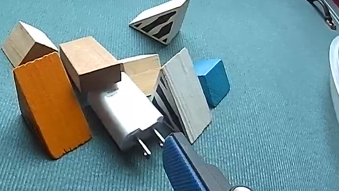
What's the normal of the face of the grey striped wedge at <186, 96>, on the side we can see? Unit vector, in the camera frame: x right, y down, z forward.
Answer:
x=0.74, y=-0.02, z=-0.68
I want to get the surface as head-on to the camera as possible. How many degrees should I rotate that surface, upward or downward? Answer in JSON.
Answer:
{"turn": "down", "degrees": 2}
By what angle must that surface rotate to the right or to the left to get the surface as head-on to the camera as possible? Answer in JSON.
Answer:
{"turn": "left", "degrees": 51}
